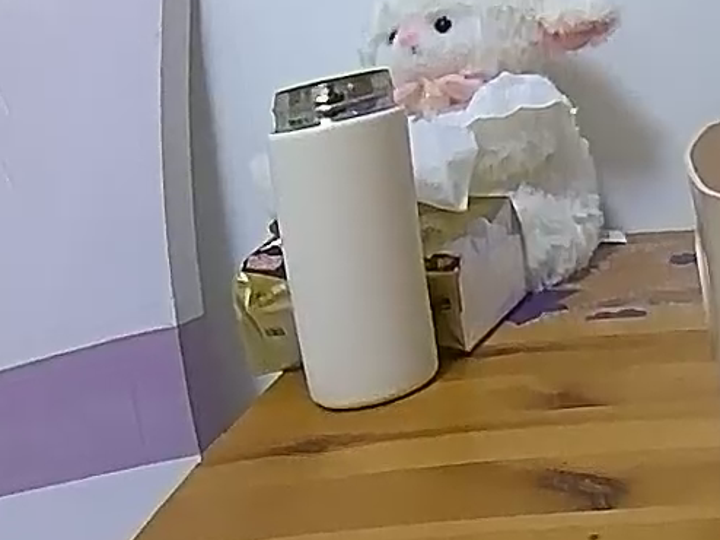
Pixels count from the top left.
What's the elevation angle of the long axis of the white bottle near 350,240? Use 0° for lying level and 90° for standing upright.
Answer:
88°.
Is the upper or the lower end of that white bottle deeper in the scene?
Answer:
Lower.
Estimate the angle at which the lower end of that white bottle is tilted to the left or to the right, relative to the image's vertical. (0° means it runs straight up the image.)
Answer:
7° right.
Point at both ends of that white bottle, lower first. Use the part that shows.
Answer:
373,404 and 335,77
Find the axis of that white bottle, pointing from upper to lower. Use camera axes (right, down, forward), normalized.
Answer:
[0.16, 0.96, 0.24]
